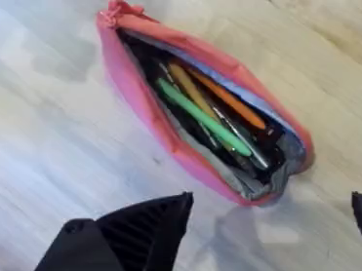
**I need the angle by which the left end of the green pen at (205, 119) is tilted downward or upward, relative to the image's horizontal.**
Upward by 38 deg

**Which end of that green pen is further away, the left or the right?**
The left end

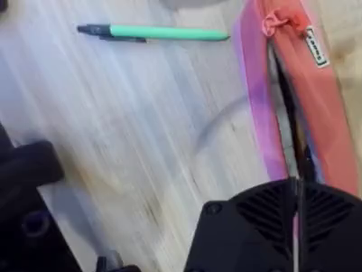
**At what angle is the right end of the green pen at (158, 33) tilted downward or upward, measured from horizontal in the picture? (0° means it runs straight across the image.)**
Downward by 1 deg

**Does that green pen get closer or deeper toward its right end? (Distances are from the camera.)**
Closer

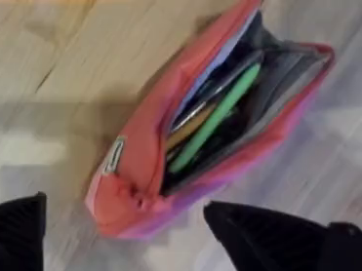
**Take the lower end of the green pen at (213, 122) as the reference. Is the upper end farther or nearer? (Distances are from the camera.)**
Farther

